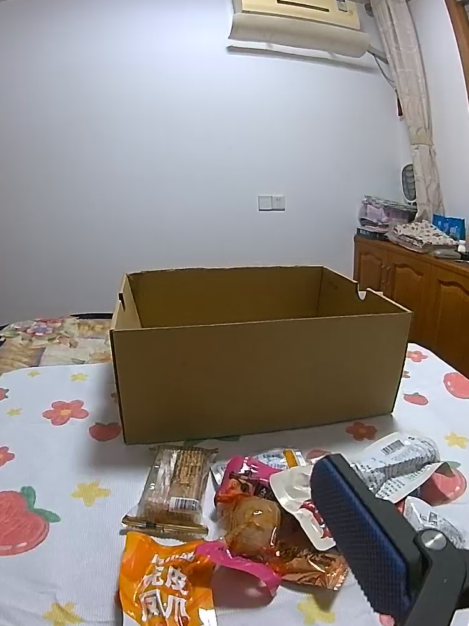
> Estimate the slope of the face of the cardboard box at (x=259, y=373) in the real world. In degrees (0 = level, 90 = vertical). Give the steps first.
Normal (right, down, forward): x=0.22, y=0.34, z=-0.91
Up: x=0.01, y=-0.95, z=-0.31
Result: 88 degrees
